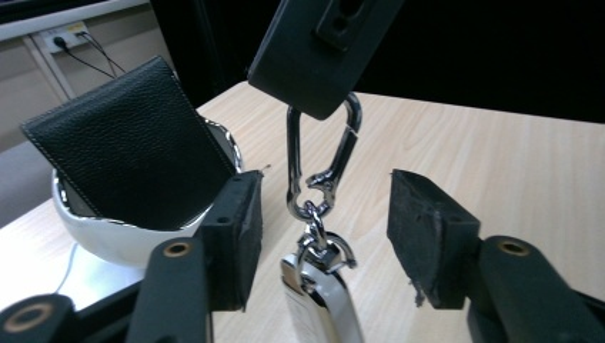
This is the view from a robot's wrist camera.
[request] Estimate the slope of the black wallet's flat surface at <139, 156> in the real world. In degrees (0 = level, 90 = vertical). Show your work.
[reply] Normal (right, down, forward): x=0.52, y=0.10, z=-0.85
Up: x=-0.12, y=-0.78, z=-0.61
Result: 68°
